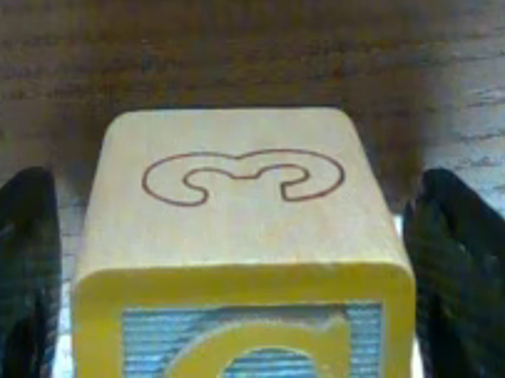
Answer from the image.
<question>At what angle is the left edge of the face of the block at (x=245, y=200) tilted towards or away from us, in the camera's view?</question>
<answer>0 degrees</answer>
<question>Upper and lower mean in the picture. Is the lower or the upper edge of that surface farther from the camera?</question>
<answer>upper</answer>
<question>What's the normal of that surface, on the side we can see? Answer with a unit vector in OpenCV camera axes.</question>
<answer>x=0.01, y=-0.82, z=-0.57</answer>
